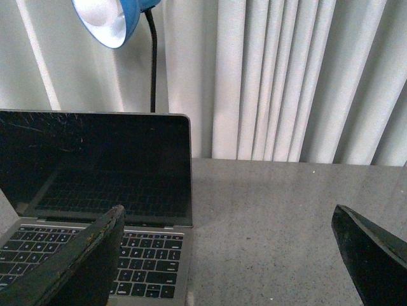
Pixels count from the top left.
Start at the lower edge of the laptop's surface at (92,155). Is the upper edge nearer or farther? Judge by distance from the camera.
Nearer.

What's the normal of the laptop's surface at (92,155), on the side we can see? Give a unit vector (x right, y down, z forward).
[-0.06, 0.61, -0.79]

